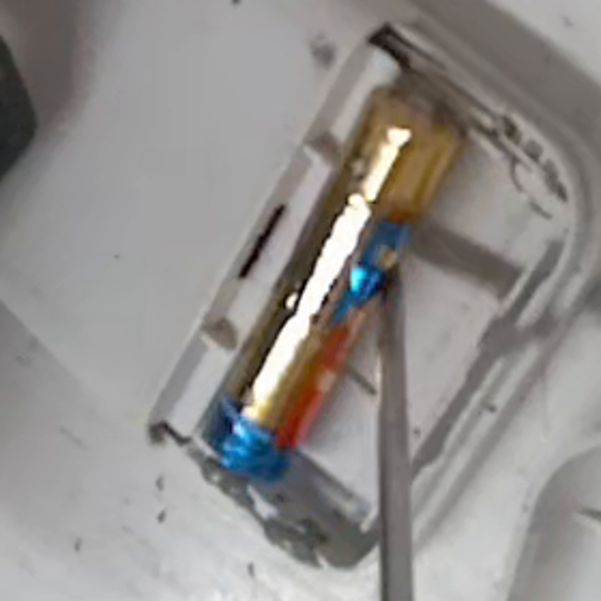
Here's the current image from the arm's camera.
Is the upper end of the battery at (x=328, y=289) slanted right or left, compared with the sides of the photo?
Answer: right
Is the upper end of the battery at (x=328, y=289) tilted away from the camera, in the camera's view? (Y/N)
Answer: N
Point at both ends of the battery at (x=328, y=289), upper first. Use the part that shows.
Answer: (x=425, y=102) and (x=232, y=476)
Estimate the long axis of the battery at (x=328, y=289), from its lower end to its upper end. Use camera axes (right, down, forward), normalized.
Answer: [0.46, -0.85, -0.25]
